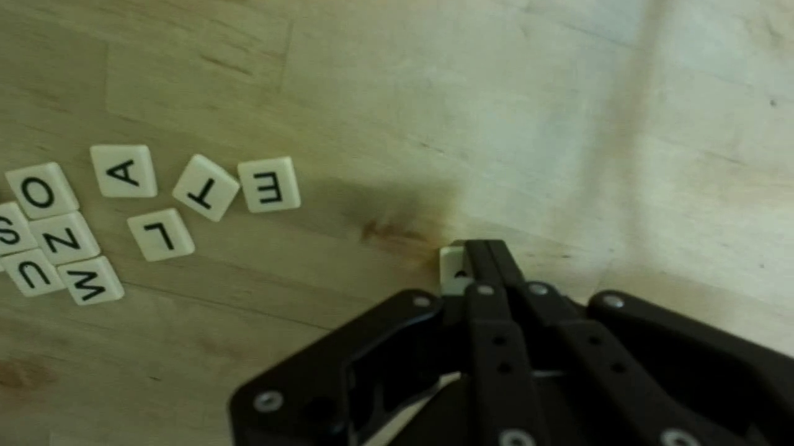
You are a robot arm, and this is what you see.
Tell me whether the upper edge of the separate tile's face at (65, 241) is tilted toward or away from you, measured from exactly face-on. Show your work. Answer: Normal (right, down, forward): [0.01, 0.39, -0.92]
Result: toward
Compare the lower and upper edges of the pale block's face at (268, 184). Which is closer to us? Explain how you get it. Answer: Normal (right, down, forward): [0.02, 0.40, -0.92]
Result: upper
